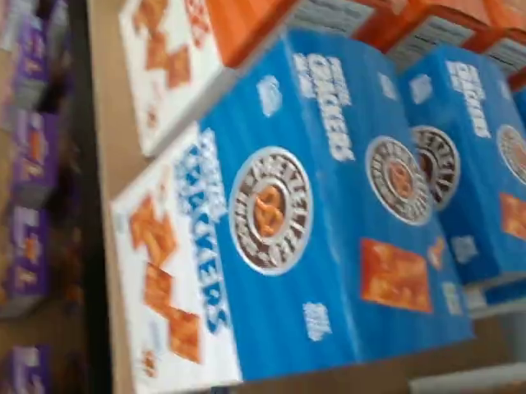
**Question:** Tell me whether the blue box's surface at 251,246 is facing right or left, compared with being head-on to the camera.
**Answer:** left

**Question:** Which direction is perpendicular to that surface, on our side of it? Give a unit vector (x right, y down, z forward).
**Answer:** (-0.79, -0.05, -0.61)

